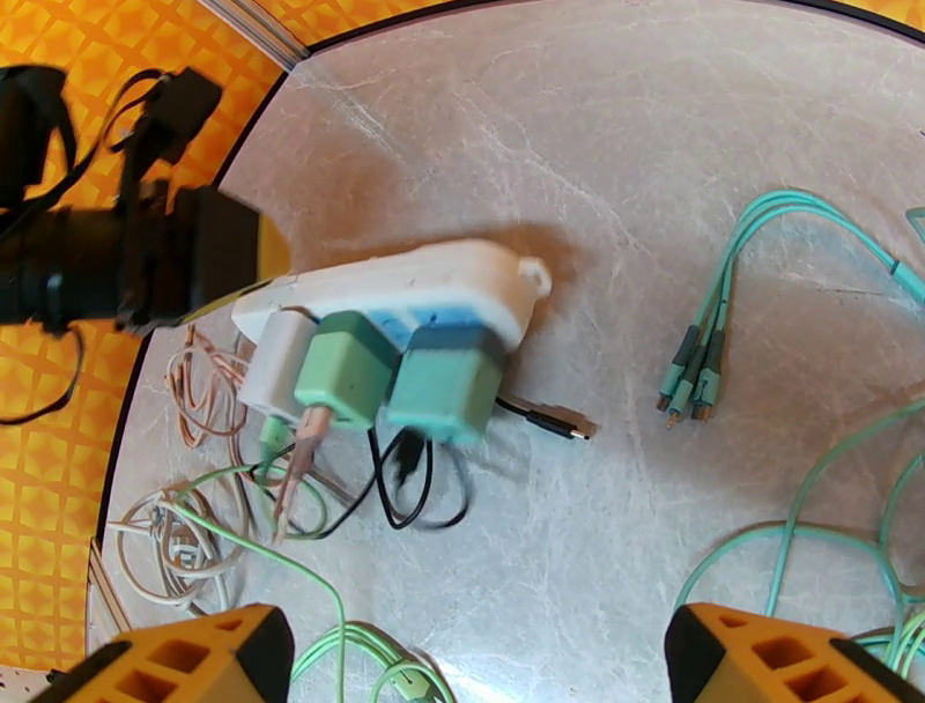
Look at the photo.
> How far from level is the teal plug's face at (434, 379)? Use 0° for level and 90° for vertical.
5°.
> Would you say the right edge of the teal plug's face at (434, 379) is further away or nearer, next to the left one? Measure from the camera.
Nearer.
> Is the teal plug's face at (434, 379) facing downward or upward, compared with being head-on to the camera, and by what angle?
Up by 23°.
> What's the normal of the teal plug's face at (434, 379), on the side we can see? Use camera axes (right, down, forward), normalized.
[-0.45, -0.39, -0.80]
